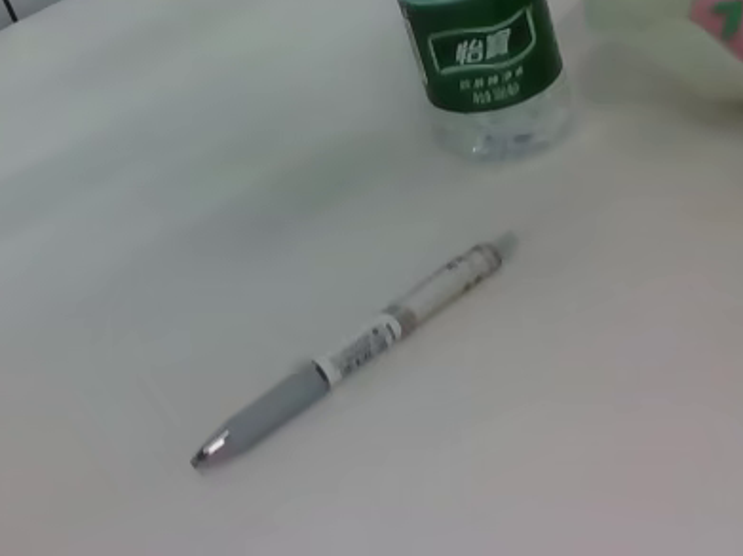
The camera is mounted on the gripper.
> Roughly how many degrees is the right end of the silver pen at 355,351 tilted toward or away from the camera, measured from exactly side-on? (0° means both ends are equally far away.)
away by 19°
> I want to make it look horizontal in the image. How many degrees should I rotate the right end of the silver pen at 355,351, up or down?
turn it down by 36°
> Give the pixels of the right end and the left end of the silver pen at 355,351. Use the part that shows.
515,237 and 194,466
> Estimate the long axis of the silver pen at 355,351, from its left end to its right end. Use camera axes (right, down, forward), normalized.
(0.76, -0.53, 0.36)
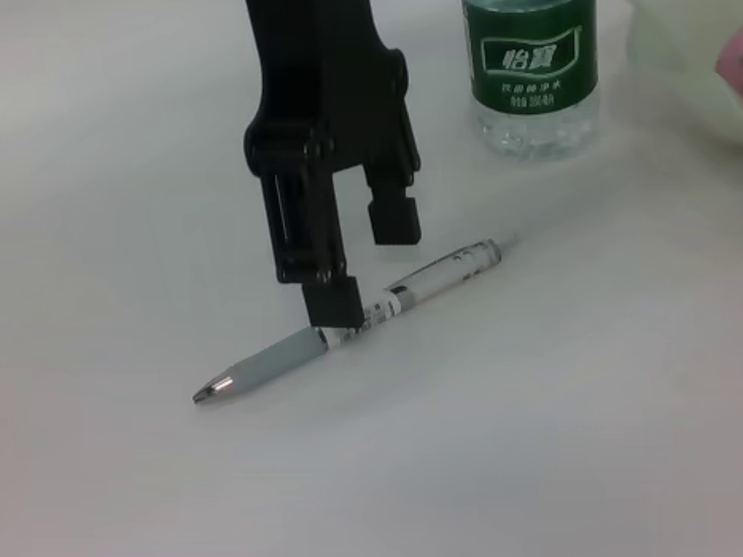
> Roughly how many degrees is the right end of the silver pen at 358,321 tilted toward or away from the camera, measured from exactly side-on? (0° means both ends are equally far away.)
away by 14°
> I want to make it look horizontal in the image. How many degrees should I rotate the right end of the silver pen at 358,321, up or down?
turn it down by 27°
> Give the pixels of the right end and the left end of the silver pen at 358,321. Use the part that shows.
516,240 and 195,404
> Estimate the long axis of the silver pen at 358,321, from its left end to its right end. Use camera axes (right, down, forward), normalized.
(0.86, -0.43, 0.26)
